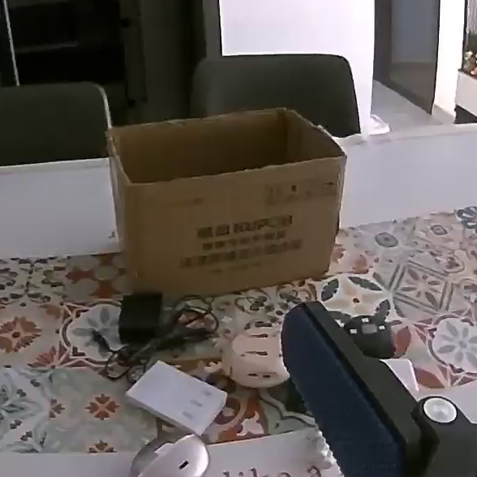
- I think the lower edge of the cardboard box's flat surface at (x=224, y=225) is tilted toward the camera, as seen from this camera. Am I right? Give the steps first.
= Normal (right, down, forward): [0.31, 0.56, -0.77]
Result: no
